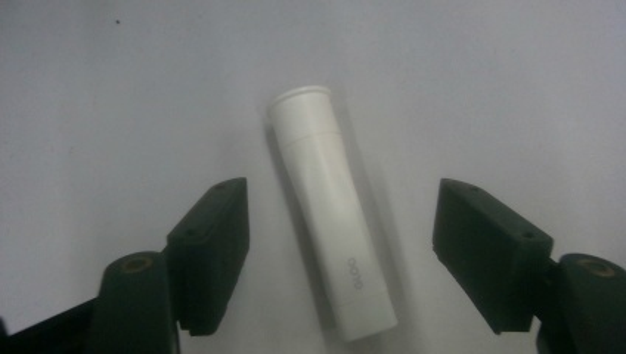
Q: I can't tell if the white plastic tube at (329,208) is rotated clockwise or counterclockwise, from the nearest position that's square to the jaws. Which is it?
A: Counterclockwise
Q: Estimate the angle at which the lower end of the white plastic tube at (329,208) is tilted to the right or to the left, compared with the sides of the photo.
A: 18° to the right
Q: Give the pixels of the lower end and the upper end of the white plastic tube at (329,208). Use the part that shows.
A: (369,335) and (292,90)
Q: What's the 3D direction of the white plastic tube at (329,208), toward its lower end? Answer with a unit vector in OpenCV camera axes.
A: x=0.30, y=0.94, z=-0.15
